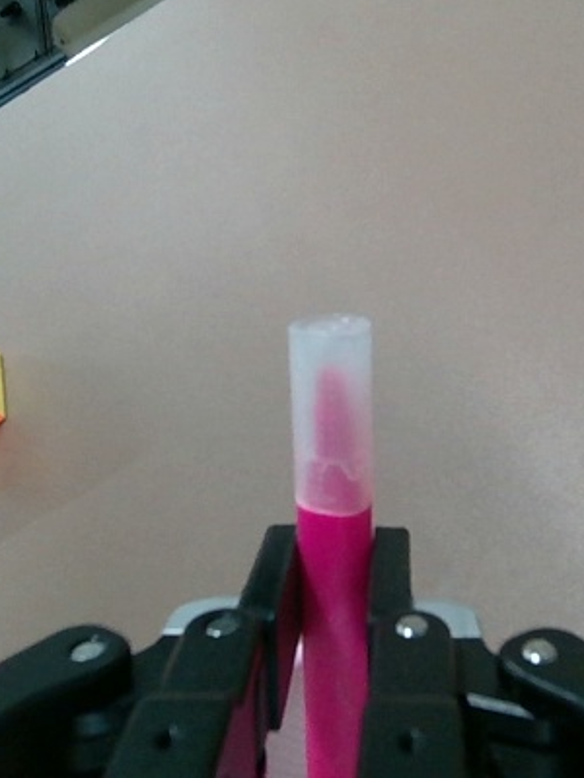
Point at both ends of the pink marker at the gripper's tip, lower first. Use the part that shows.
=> column 336, row 777 and column 330, row 316
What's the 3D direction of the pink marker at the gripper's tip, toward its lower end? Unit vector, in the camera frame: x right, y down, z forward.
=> (0.03, 0.97, 0.26)
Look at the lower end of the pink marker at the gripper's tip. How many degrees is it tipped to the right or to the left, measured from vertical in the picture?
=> 1° right.
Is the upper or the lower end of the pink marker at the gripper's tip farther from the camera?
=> Lower.
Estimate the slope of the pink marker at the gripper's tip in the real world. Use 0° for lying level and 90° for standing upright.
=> 43°.
